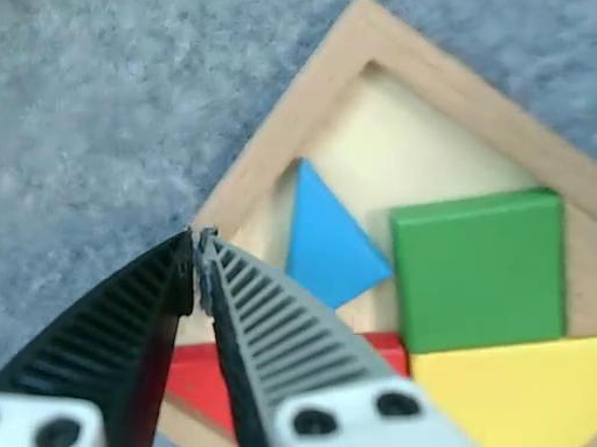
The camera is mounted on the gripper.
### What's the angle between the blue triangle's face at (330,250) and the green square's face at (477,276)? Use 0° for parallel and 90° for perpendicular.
4 degrees

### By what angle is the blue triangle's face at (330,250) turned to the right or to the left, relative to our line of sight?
0 degrees

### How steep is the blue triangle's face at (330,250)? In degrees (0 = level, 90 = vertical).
4 degrees

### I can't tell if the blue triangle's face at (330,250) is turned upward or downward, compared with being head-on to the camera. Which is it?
down

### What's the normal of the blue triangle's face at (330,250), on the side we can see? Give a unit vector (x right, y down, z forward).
[-0.05, 0.33, -0.94]

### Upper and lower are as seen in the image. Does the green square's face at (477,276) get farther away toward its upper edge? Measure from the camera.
nope

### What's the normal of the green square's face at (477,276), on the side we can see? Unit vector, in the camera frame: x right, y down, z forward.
[0.01, 0.35, -0.94]

